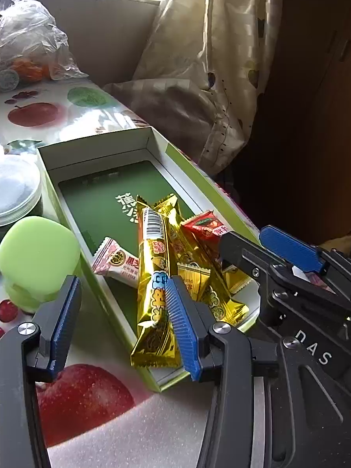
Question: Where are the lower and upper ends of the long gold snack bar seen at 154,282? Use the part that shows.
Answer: 152,368 and 152,196

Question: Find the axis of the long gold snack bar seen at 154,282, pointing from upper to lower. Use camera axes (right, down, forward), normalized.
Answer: x=0.07, y=0.82, z=-0.56

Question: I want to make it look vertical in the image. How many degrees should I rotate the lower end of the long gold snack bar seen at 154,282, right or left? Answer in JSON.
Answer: {"turn": "none", "degrees": 0}

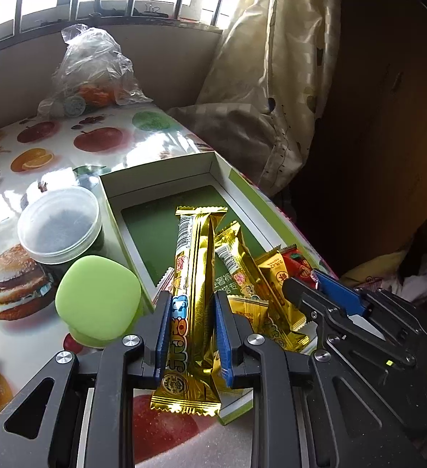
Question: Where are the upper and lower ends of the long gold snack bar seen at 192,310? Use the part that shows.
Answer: 198,205 and 184,413

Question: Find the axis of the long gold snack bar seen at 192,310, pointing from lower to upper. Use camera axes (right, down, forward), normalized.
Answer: x=0.01, y=-0.86, z=0.52

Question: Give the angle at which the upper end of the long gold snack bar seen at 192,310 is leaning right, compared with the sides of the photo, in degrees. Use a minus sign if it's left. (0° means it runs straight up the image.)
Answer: 4

